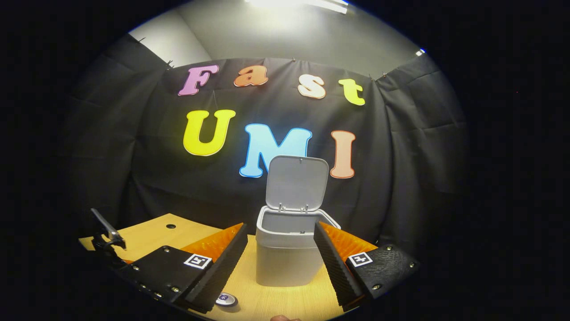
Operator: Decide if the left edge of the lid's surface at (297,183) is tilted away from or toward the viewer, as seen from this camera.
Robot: toward the viewer
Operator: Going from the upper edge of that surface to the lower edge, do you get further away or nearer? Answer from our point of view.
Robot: further away
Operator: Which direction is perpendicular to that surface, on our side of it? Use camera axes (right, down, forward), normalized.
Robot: x=0.12, y=0.08, z=-0.99
